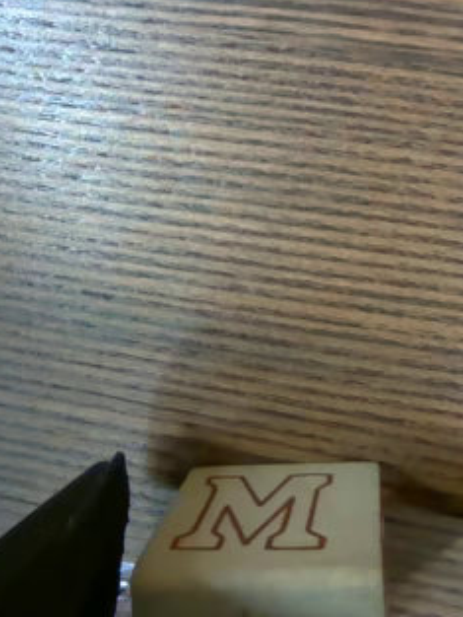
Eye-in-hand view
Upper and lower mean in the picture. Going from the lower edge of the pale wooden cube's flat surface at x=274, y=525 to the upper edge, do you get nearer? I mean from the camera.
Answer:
No
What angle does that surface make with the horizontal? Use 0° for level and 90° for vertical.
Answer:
89 deg
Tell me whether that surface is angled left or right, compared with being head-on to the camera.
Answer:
Left
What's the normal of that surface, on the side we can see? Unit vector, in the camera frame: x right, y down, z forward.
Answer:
[-0.09, -0.97, -0.21]
